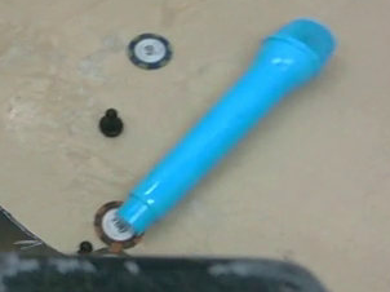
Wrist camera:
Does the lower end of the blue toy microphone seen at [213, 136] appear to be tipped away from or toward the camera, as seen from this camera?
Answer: Toward.
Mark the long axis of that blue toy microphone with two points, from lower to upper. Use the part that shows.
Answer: [117, 237] and [321, 24]
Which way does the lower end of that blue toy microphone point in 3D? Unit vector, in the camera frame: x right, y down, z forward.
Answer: [-0.62, 0.71, -0.34]
